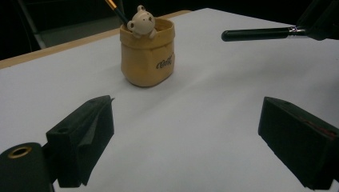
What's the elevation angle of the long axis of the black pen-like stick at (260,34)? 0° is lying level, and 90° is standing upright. 1°
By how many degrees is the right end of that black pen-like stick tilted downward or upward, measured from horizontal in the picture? 4° up
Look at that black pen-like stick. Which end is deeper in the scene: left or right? right
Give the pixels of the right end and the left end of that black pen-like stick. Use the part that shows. (306,31) and (221,37)
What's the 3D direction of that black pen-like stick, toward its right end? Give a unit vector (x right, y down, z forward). x=0.99, y=-0.10, z=0.09
